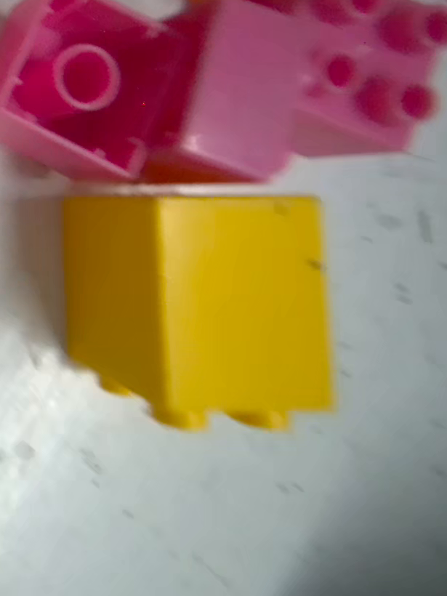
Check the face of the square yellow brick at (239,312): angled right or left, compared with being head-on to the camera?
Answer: Right
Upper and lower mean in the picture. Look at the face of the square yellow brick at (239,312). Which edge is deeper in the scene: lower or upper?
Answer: The lower edge
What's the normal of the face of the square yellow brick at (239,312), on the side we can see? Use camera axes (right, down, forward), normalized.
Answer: [0.66, 0.14, -0.74]
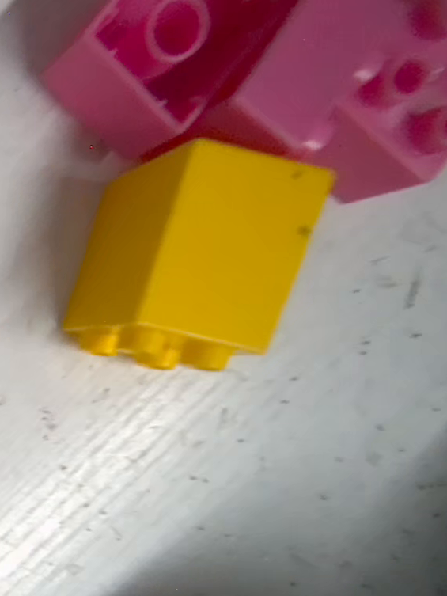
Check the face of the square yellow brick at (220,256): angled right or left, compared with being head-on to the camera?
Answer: Right
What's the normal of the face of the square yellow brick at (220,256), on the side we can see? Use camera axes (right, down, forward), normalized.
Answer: [0.63, -0.04, -0.77]
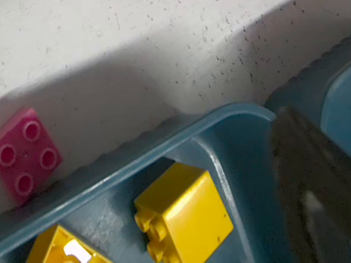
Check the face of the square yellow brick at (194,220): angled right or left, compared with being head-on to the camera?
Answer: Right
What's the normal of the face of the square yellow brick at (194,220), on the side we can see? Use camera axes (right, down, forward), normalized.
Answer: [0.58, 0.09, -0.81]
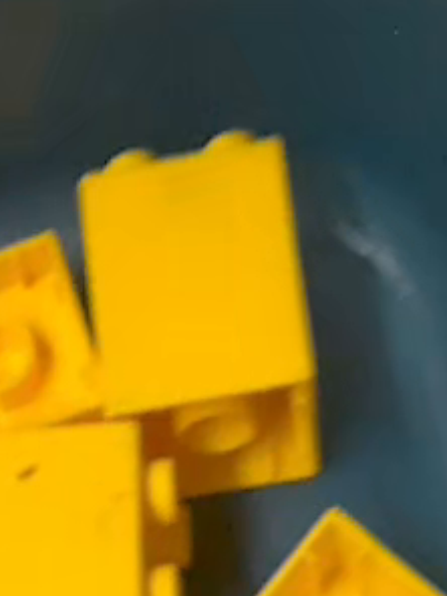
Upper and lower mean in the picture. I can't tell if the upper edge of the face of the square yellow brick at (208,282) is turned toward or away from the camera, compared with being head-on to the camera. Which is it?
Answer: Away
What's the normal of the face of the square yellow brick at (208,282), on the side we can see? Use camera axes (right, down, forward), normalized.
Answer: [-0.10, -0.50, -0.86]
